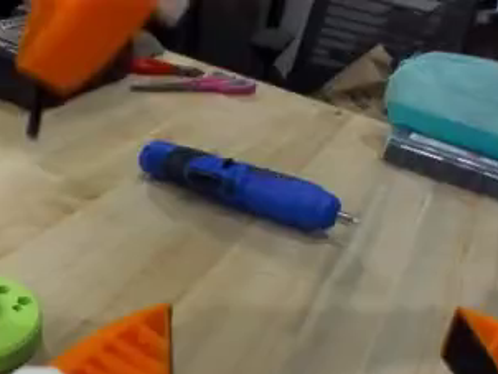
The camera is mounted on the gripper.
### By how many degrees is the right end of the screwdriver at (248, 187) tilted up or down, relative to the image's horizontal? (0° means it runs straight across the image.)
18° down.

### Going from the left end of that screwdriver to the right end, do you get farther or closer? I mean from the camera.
Closer.

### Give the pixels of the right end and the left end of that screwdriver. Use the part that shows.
(357, 223) and (140, 153)

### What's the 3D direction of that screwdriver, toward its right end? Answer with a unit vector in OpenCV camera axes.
[0.93, 0.31, -0.19]

